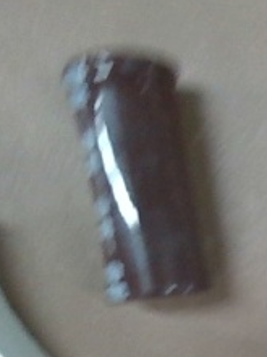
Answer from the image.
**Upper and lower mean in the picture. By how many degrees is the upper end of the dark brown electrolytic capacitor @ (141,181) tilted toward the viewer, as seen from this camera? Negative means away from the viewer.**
-12

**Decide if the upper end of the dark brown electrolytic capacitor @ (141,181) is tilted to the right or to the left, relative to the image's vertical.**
To the left.

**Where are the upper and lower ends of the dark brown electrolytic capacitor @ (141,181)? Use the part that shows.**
(118,51) and (162,297)

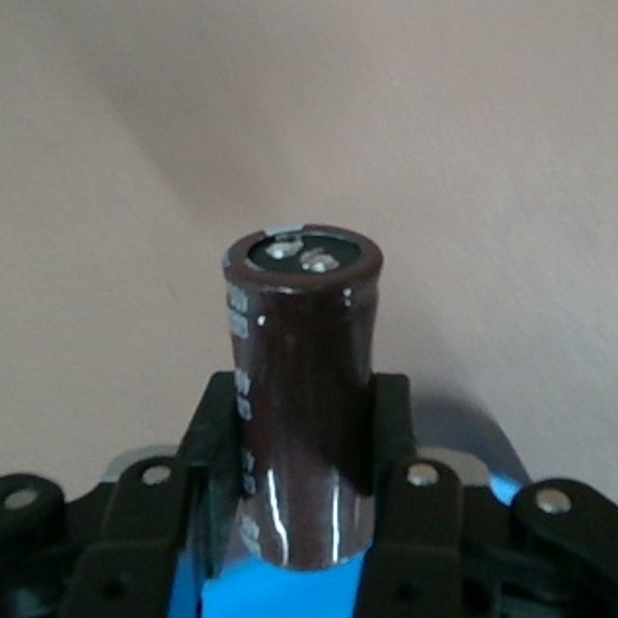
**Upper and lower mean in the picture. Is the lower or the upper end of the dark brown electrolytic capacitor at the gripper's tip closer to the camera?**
The upper end.

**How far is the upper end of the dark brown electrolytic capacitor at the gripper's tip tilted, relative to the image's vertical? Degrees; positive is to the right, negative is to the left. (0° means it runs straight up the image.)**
1

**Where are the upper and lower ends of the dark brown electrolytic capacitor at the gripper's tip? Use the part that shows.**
(309,227) and (301,570)

